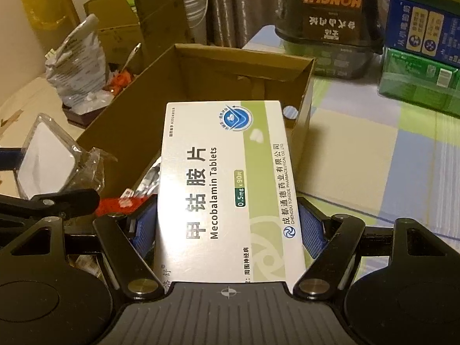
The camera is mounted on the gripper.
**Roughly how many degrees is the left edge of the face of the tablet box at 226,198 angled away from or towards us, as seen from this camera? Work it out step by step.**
Normal (right, down, forward): (0.00, -0.44, -0.90)
Result: Away by 1°.

